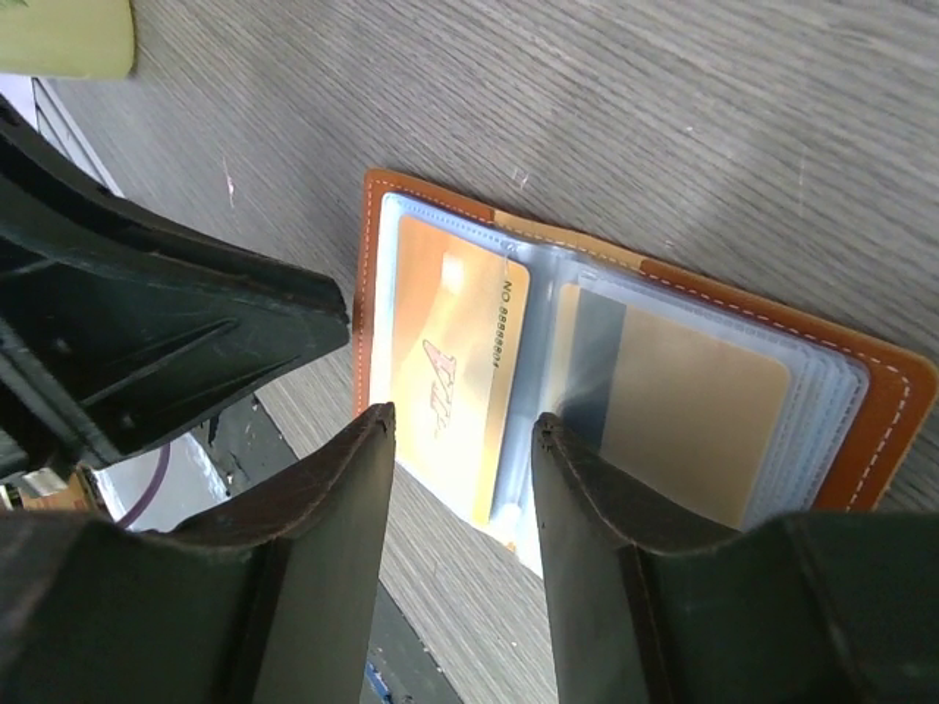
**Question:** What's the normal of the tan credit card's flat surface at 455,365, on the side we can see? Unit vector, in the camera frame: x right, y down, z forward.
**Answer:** (-0.69, 0.23, -0.69)

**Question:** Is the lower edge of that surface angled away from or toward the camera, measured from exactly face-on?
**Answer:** Away.

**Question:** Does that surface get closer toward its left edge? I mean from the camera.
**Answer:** No.

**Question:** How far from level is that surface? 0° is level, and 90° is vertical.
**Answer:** 3 degrees.

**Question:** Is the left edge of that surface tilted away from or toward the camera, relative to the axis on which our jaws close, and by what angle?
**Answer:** Away by 43 degrees.

